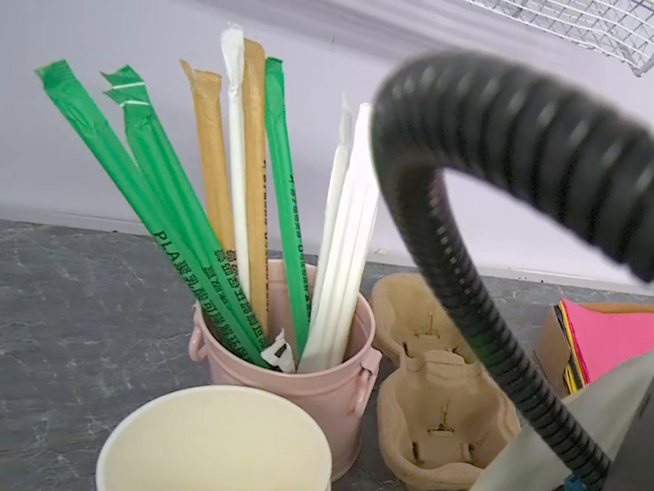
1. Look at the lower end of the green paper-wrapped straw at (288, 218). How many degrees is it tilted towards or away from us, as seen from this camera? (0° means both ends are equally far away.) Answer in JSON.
{"direction": "away", "degrees": 3}
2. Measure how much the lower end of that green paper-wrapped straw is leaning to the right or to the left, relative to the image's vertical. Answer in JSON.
{"direction": "right", "degrees": 7}
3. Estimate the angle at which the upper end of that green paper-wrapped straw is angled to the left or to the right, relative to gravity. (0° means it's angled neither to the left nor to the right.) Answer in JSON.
{"direction": "left", "degrees": 7}
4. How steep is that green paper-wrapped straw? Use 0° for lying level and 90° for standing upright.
58 degrees
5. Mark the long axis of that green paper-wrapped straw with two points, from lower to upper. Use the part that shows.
(306, 353) and (268, 56)
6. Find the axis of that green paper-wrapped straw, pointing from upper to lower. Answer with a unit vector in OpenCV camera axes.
x=0.03, y=1.00, z=0.08
